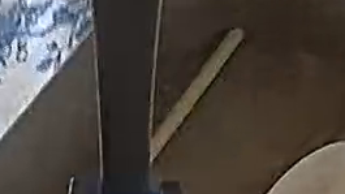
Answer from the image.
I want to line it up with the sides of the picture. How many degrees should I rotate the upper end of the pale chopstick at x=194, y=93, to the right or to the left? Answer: turn it to the left by 35 degrees
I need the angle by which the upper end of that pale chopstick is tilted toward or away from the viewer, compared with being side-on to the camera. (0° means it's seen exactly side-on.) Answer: away from the viewer by 26 degrees
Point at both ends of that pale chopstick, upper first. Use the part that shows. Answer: x=239, y=28 and x=148, y=158
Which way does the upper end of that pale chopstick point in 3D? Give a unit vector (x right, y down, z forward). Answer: x=0.53, y=-0.74, z=0.41
